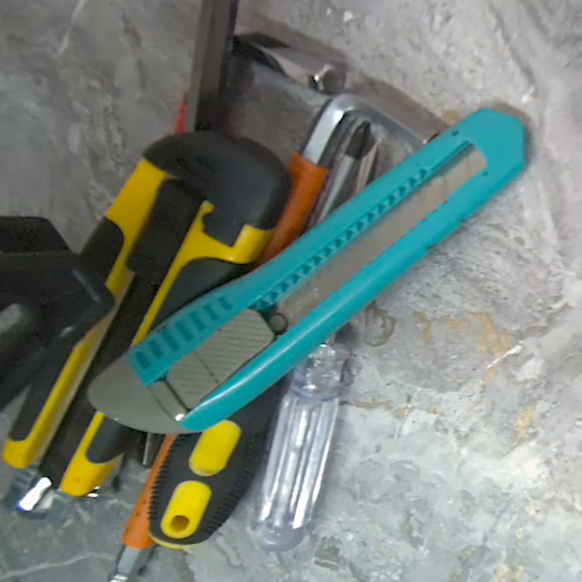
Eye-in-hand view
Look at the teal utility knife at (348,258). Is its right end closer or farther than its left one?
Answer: closer
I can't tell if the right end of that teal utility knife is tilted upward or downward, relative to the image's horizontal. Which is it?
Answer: up
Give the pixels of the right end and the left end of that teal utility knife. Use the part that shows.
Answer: (522,124) and (124,430)
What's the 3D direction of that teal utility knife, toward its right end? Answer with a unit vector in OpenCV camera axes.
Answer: [0.69, -0.62, -0.38]
